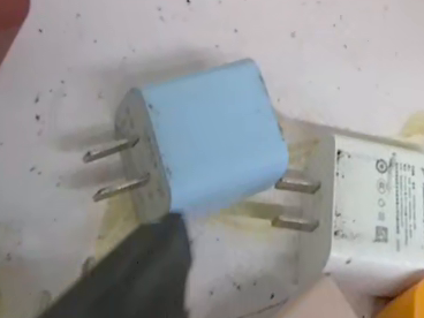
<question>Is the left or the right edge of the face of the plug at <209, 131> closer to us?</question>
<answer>the left edge</answer>
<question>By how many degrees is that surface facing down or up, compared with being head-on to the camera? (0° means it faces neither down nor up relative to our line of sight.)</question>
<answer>24° up</answer>
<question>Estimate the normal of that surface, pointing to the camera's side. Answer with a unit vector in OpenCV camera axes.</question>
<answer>x=0.34, y=-0.35, z=-0.87</answer>
